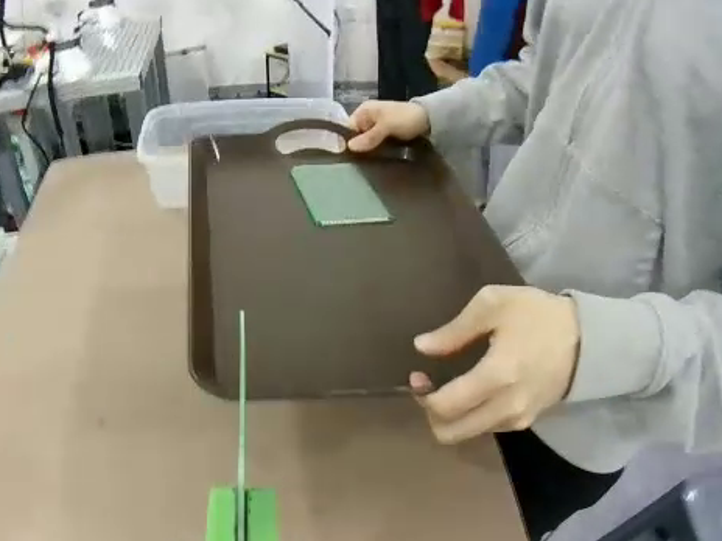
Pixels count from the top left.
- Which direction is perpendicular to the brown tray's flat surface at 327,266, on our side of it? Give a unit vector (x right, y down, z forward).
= [0.13, -0.76, -0.64]
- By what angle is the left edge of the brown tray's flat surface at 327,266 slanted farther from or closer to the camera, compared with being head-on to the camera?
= Closer by 8 degrees
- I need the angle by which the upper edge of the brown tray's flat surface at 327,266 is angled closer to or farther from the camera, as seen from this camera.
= Farther by 50 degrees
